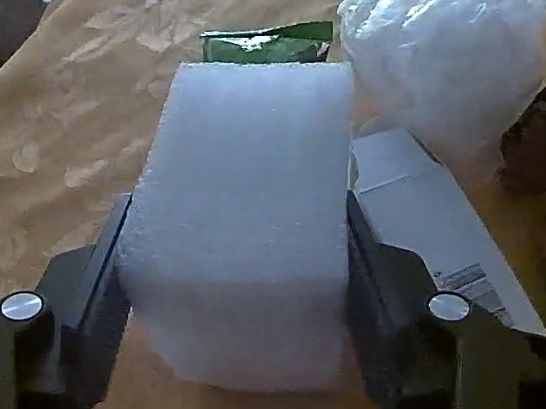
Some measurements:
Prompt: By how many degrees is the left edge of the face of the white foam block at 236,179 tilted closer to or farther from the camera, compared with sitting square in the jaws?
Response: 8° farther

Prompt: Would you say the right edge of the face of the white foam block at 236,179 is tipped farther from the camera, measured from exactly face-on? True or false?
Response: false

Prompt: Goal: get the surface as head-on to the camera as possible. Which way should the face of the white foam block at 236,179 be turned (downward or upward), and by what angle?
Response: turn it 36° down

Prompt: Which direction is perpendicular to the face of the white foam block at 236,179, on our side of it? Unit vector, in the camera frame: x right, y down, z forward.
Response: (-0.08, -0.55, -0.83)

